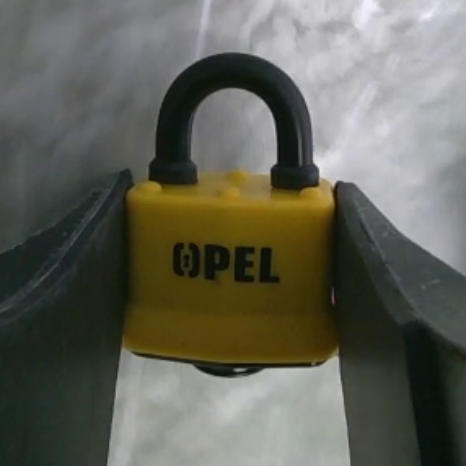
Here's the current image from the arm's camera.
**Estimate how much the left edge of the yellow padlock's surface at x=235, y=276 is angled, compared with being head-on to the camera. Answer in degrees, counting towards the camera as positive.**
-1

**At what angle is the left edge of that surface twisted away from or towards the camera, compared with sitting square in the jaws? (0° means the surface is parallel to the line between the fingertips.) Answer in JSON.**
{"direction": "towards", "degrees": 2}

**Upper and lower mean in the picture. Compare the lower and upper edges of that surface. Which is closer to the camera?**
The upper edge.

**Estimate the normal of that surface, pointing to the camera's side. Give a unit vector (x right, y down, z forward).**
x=-0.02, y=0.19, z=-0.98

